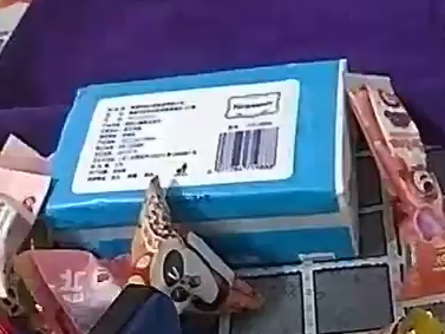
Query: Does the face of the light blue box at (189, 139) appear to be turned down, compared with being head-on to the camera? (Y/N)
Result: N
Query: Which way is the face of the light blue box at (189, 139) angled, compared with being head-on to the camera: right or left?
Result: left
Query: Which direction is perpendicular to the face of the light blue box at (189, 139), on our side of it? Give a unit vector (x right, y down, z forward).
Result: x=-0.28, y=-0.62, z=-0.73
